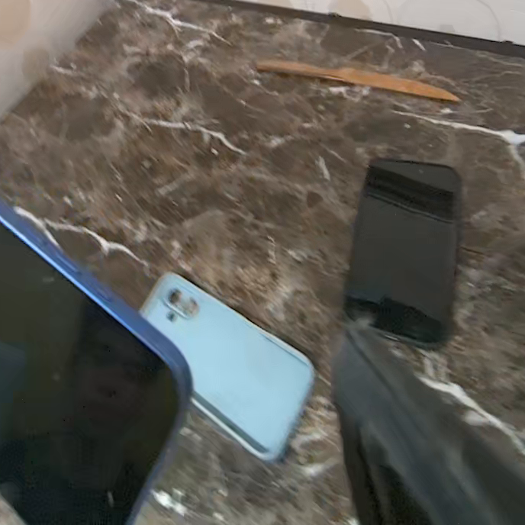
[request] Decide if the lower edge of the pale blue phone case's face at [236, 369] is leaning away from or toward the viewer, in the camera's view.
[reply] Toward the viewer.
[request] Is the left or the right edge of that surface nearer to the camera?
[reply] The right edge.
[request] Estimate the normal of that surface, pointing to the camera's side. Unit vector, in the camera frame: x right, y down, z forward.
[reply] x=-0.20, y=-0.47, z=-0.86
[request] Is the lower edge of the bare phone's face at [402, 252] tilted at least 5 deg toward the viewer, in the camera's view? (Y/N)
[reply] Y
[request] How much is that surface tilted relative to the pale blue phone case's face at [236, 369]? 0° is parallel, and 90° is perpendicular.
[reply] 1 deg.
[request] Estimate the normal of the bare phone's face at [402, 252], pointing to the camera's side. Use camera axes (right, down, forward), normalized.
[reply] x=-0.23, y=-0.48, z=-0.85
